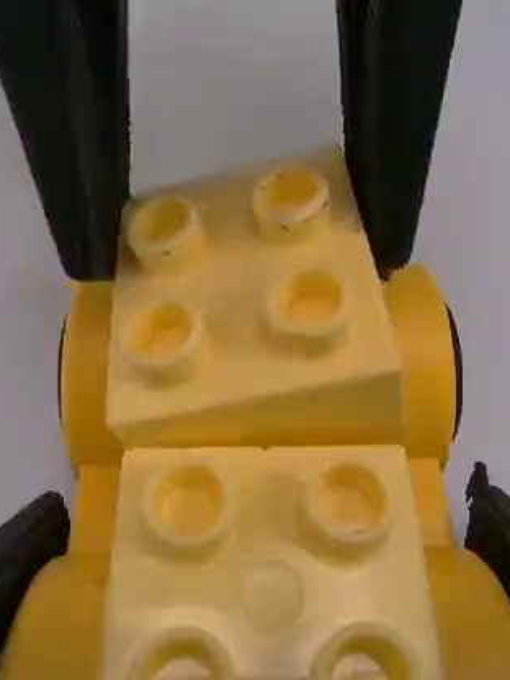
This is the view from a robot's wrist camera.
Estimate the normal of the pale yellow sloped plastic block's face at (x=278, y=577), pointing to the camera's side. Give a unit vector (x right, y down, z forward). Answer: [-0.01, -0.50, -0.87]
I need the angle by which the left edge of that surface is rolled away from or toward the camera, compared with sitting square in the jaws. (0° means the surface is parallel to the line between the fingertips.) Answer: 1 deg toward
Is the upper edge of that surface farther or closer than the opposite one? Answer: farther
